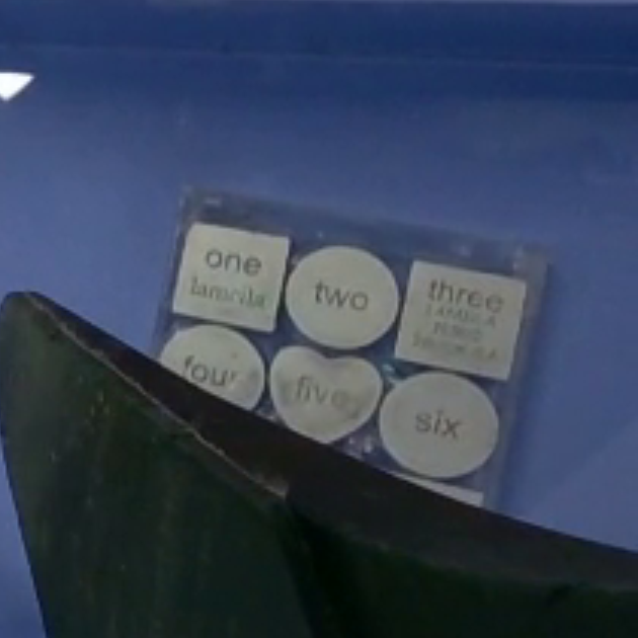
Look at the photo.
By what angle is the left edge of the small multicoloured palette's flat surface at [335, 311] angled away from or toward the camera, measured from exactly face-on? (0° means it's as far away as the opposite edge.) toward the camera by 5°
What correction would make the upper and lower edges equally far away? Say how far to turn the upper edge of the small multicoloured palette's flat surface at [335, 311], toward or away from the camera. turn it away from the camera by 3°
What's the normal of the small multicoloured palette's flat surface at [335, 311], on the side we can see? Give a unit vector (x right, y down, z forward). [0.08, 0.06, -1.00]
